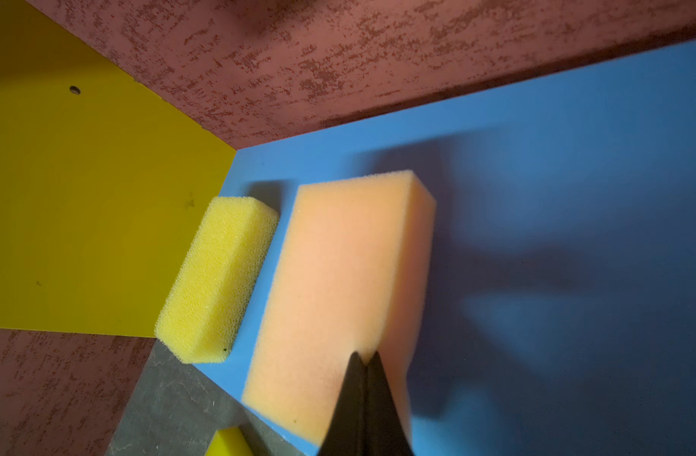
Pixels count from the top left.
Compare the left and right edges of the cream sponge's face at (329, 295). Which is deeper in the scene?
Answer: The left edge
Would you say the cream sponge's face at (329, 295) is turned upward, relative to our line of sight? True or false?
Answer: True
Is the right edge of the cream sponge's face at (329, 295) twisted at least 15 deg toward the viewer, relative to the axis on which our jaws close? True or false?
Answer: True
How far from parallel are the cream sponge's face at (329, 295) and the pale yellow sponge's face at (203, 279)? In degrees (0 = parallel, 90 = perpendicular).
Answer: 2 deg
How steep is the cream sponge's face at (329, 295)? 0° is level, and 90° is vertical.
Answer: 2 deg
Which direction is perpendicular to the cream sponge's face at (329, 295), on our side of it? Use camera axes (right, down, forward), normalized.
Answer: x=-0.58, y=-0.33, z=-0.74
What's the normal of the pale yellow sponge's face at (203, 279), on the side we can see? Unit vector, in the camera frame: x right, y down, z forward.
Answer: x=-0.56, y=-0.36, z=-0.75
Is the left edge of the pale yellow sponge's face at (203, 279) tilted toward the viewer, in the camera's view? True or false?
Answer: False
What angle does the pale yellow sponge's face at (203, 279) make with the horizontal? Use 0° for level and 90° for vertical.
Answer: 0 deg
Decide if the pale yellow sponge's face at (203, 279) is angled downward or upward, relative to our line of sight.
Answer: Upward
